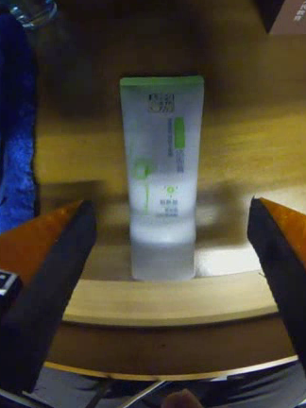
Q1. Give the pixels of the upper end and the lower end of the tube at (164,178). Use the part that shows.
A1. (165,75) and (163,281)

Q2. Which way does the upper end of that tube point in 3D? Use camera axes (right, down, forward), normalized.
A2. [0.02, -1.00, -0.05]

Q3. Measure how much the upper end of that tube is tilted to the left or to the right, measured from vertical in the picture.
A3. right by 1 deg

